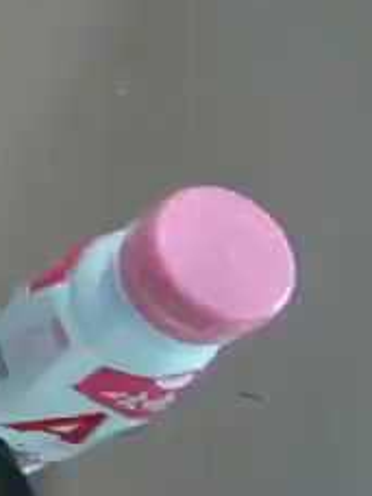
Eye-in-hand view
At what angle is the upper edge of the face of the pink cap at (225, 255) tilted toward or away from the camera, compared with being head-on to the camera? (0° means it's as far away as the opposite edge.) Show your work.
Normal (right, down, forward): x=0.48, y=-0.32, z=-0.82
Result: 22 degrees away from the camera
